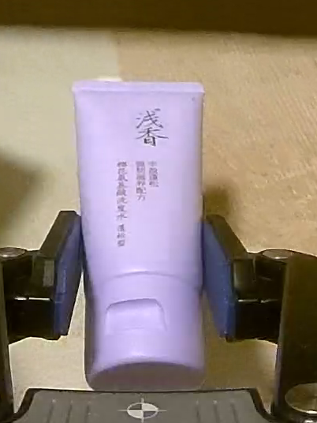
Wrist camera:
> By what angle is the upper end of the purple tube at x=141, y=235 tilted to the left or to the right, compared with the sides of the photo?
1° to the left
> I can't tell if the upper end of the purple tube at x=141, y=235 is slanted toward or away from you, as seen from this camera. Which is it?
away from me
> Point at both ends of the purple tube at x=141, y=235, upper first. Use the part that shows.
x=138, y=78 and x=145, y=391
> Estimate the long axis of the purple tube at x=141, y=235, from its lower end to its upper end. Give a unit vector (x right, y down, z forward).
x=-0.03, y=-0.89, z=0.45
